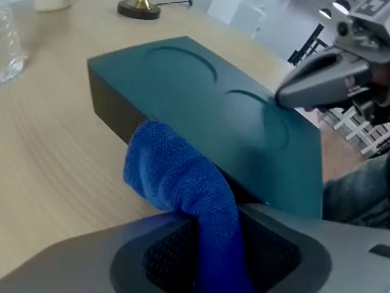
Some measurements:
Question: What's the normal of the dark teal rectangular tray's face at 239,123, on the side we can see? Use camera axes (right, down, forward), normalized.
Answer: x=0.29, y=-0.51, z=-0.81

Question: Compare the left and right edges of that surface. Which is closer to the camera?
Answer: Left

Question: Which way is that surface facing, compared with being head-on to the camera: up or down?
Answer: Up

